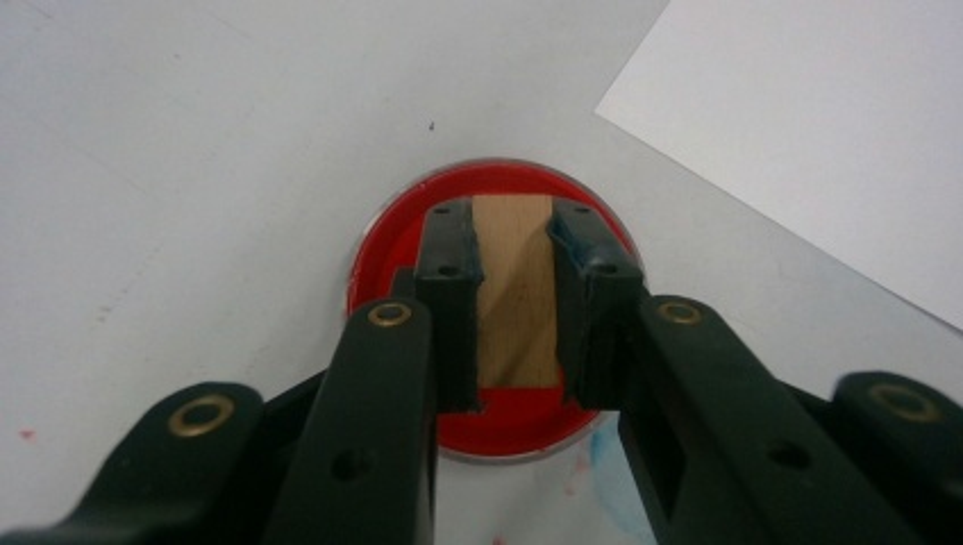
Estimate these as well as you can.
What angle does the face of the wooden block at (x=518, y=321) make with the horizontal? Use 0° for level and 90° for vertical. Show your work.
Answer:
Normal (right, down, forward): (0.05, 0.01, -1.00)
Up: (-0.04, -0.18, -0.98)
Result: 12 degrees.
